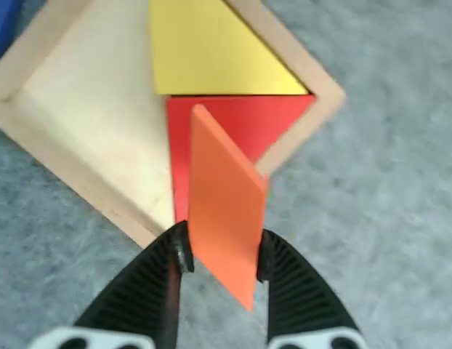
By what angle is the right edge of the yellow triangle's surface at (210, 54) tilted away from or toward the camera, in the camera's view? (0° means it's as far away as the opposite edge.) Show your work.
Normal (right, down, forward): [0.01, 0.19, -0.98]
Result: 2° toward
